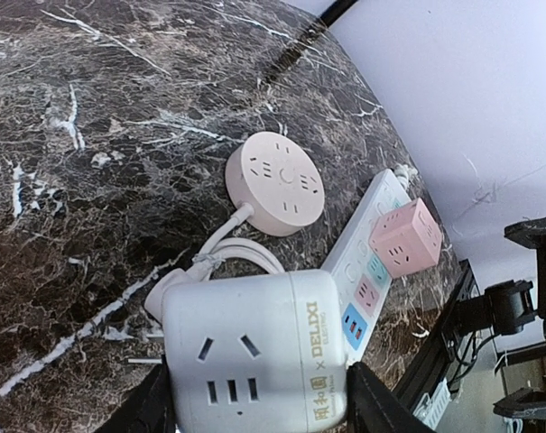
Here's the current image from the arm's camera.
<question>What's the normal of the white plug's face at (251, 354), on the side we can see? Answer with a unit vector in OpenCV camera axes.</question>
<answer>[0.03, -0.27, -0.96]</answer>
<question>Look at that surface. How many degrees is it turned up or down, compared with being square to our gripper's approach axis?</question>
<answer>up by 39°</answer>
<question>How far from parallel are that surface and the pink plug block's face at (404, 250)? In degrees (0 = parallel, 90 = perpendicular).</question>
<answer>60°</answer>
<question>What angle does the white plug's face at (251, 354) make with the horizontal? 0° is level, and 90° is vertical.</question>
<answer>37°</answer>
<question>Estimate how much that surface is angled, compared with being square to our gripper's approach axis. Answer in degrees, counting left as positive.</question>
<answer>0</answer>
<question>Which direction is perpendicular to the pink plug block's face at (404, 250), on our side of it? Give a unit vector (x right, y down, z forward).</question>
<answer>[-0.51, 0.52, -0.68]</answer>
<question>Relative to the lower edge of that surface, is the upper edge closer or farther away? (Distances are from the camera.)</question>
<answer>closer</answer>
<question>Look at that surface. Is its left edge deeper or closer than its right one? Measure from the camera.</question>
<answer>deeper</answer>
